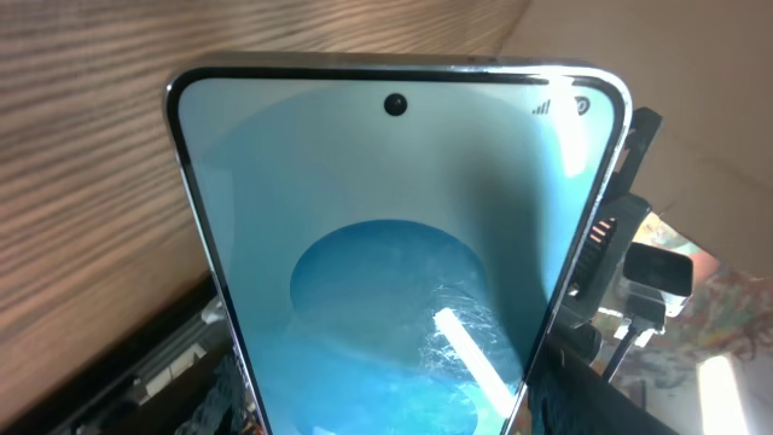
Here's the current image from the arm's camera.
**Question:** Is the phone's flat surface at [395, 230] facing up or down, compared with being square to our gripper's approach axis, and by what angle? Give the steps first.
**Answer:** Normal (right, down, forward): [-0.01, 0.49, -0.87]
Fingers: [0.01, -0.44, 0.90]
Result: Down by 3 deg.

